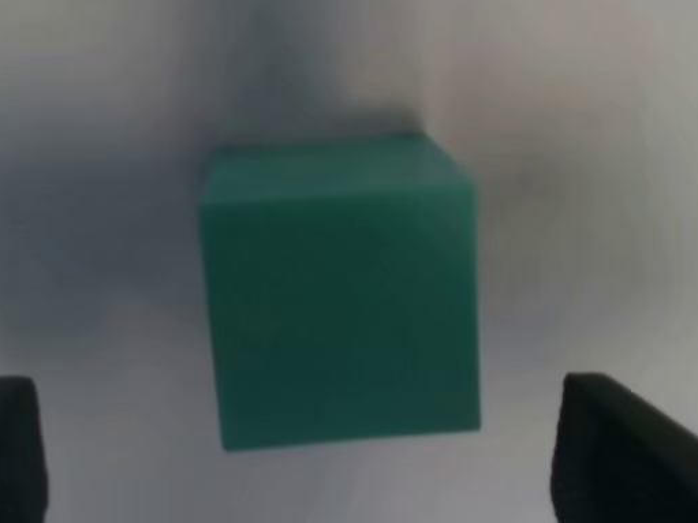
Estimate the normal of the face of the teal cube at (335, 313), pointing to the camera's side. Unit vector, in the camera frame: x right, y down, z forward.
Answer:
x=0.09, y=0.31, z=-0.95
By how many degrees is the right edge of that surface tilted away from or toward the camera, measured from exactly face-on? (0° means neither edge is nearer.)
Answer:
Away from the camera by 5°
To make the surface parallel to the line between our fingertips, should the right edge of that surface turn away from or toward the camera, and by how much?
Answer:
Turn it toward the camera by 1°
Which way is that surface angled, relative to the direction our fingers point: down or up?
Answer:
Up
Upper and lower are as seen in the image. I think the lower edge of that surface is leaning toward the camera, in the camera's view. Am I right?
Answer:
No
